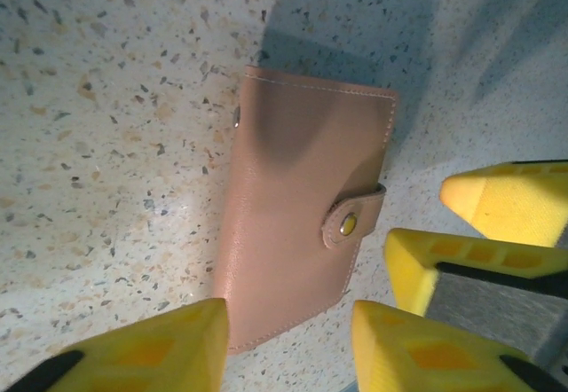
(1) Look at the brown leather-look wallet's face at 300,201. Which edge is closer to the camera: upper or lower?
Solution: The upper edge.
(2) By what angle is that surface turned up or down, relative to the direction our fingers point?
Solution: 0 deg.
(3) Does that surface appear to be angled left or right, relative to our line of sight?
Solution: Right.
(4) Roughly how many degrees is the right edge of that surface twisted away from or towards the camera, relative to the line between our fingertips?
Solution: Away from the camera by 38 deg.
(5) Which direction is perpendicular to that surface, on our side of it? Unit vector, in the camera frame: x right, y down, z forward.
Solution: (0.61, 0.37, -0.70)
